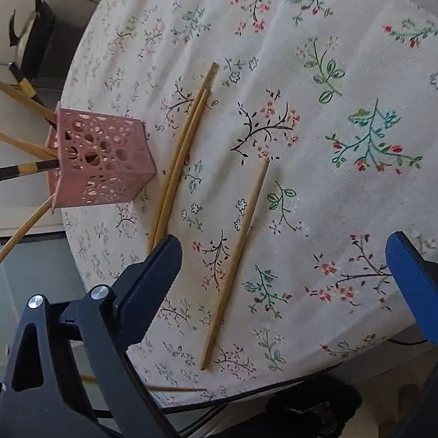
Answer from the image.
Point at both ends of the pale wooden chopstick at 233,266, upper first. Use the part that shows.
267,159 and 202,370
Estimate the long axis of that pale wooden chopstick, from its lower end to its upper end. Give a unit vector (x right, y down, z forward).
(0.25, -0.89, -0.39)
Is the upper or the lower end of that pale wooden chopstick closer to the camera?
upper
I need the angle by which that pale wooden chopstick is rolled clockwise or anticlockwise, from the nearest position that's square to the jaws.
clockwise by 19 degrees
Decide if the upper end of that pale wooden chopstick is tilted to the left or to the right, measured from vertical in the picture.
right
